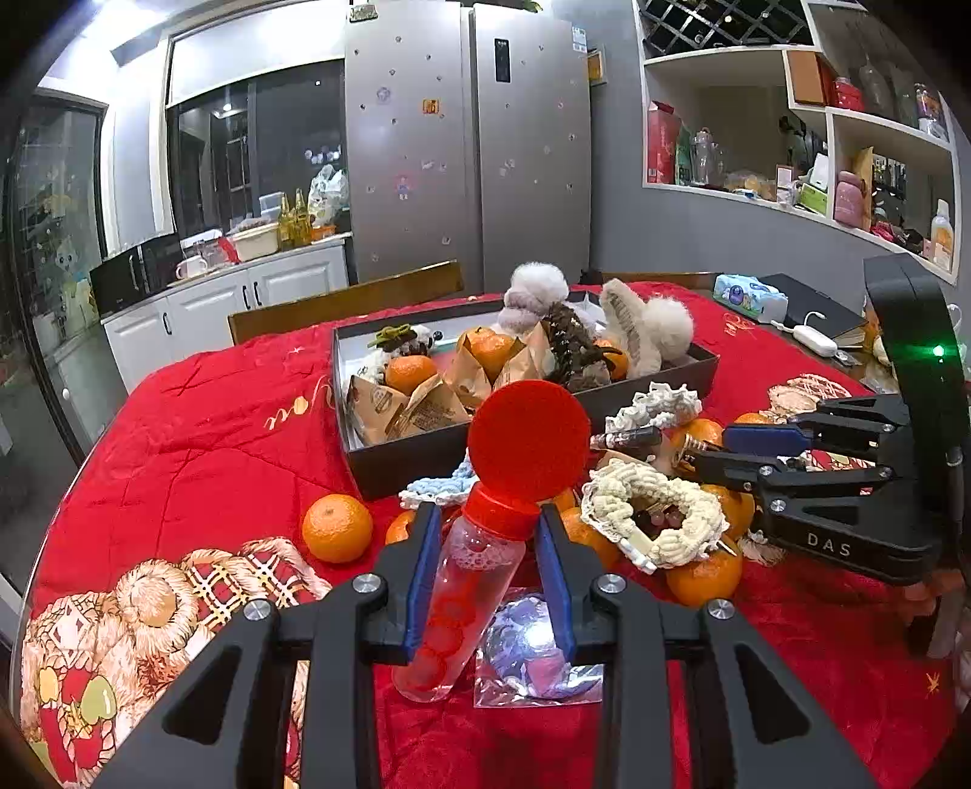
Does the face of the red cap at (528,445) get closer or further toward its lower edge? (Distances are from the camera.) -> Further
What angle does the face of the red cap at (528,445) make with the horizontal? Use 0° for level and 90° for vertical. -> 65 deg
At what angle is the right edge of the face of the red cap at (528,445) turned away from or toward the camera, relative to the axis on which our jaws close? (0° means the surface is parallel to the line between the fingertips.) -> 6 deg toward the camera
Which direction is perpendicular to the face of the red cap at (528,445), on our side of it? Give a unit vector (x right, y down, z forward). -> [-0.10, 0.12, -0.99]
